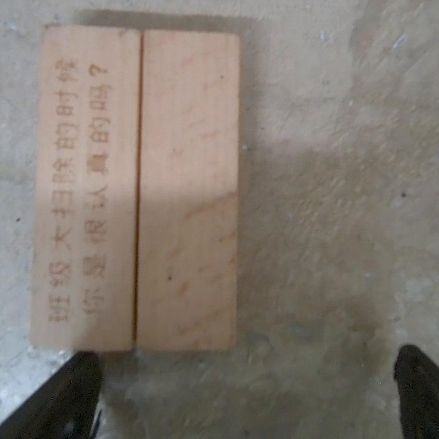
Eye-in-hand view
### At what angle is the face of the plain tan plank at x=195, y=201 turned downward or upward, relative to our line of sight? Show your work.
Normal (right, down, forward): (0.00, 0.11, -0.99)
Result: 4 degrees down

